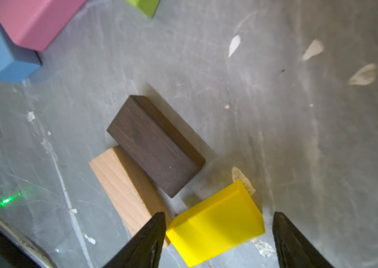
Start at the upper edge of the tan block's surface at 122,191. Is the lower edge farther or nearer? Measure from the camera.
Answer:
farther
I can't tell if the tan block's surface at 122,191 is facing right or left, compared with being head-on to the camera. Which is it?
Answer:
left
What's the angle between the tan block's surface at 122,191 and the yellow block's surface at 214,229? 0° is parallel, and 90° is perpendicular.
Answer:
1°
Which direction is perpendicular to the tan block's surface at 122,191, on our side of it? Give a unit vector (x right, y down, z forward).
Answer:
x=-0.33, y=0.19, z=-0.92
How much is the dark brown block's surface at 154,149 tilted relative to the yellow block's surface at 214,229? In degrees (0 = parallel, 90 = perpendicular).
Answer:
2°
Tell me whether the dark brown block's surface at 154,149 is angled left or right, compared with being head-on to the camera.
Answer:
left
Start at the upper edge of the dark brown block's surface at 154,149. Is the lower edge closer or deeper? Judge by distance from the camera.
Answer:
deeper
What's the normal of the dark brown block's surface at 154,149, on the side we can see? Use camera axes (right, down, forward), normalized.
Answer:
x=-0.34, y=0.20, z=-0.92
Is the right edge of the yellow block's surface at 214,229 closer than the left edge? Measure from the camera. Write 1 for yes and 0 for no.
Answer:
1
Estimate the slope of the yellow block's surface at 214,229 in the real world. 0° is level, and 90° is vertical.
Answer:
2°
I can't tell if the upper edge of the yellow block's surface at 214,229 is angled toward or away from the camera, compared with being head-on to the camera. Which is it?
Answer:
toward
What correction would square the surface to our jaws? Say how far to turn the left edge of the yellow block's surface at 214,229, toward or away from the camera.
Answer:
turn it 9° toward the camera
